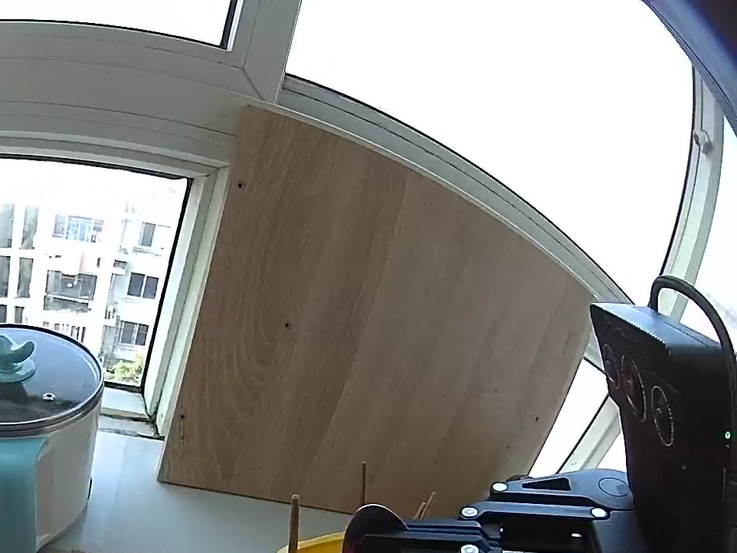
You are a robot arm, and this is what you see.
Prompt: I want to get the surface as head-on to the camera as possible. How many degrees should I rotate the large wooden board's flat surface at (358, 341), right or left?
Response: turn it 25° left

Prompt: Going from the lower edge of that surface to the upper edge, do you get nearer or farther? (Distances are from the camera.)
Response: nearer

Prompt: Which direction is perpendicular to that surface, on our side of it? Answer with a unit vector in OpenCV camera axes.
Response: x=0.44, y=0.16, z=-0.89

